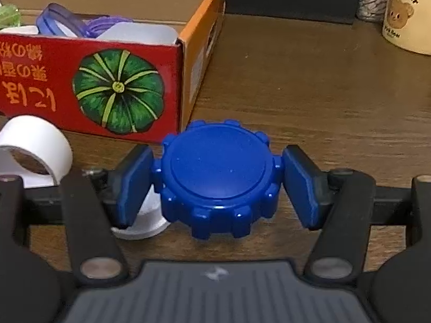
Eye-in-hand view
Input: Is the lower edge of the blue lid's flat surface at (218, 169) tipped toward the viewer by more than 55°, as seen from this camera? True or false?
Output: False
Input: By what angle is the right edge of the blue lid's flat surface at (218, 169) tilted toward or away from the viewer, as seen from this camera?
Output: 4° away
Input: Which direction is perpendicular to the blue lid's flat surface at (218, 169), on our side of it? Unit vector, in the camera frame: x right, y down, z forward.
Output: (0.05, -0.62, -0.78)
